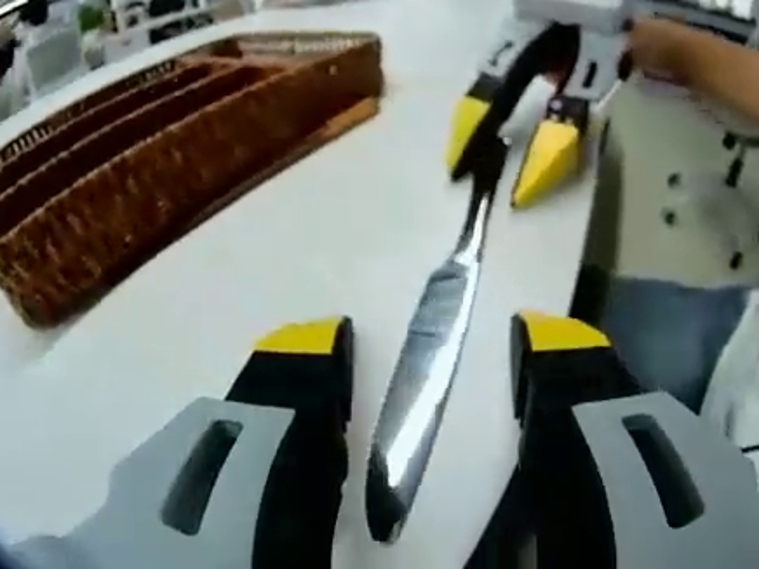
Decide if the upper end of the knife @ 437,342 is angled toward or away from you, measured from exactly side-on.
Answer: Away
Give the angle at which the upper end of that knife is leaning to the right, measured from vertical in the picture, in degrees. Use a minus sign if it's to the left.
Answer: 19
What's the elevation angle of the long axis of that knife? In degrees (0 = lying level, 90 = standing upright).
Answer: 1 deg
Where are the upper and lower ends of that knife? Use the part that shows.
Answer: 497,136 and 361,535
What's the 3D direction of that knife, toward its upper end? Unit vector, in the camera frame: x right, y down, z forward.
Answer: (0.37, -0.74, 0.57)
